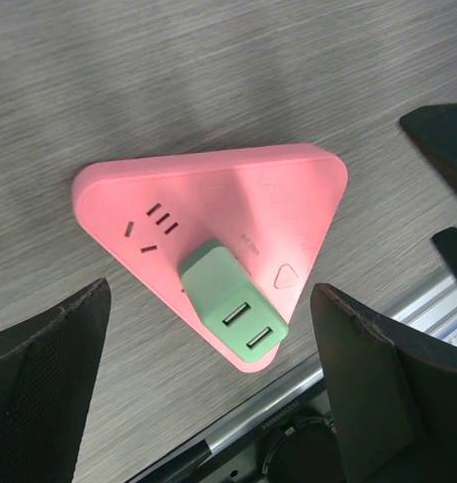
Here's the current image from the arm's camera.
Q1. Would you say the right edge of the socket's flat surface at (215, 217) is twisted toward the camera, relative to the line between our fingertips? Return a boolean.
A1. False

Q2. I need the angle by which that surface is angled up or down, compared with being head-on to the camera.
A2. 20 degrees down

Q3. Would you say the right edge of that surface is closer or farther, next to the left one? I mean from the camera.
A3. Farther

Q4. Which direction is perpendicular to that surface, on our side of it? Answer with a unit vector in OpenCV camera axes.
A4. (0.33, 0.37, -0.87)

